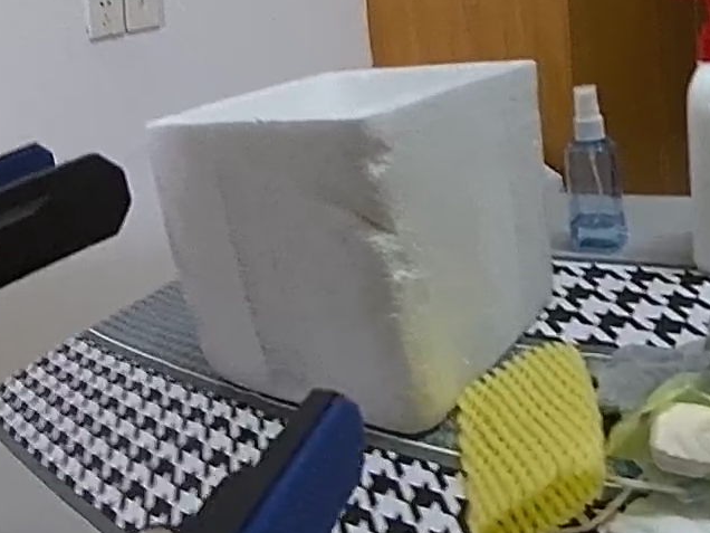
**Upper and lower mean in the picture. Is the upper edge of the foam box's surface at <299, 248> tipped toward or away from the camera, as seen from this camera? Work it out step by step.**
Normal (right, down, forward): x=-0.60, y=0.39, z=-0.70
Result: Toward.

